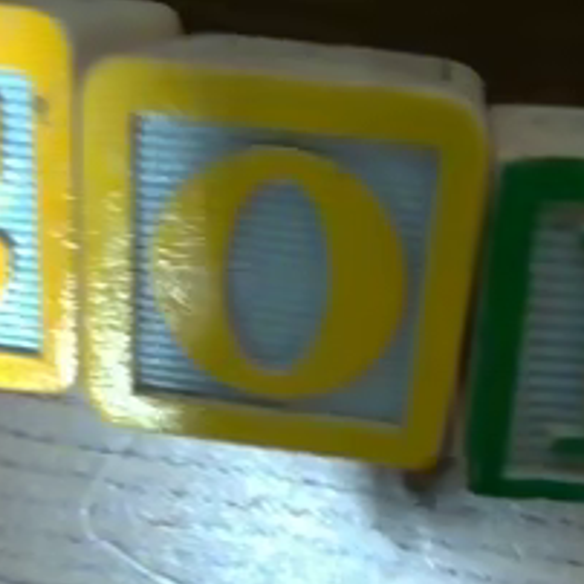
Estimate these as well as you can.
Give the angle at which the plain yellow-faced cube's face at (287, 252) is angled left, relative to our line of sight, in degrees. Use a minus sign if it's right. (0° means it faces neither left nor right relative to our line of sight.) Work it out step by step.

Normal (right, down, forward): [-0.17, 0.28, -0.94]
Result: 10

